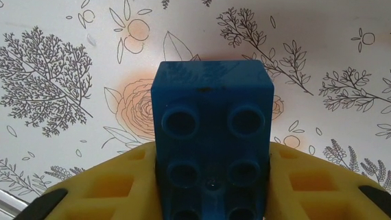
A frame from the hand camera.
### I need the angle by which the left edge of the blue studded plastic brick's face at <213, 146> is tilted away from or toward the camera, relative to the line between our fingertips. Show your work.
Normal (right, down, forward): (-0.02, 0.41, -0.91)
Line between the fingertips: (1.00, -0.01, -0.05)
Result: 1° toward the camera

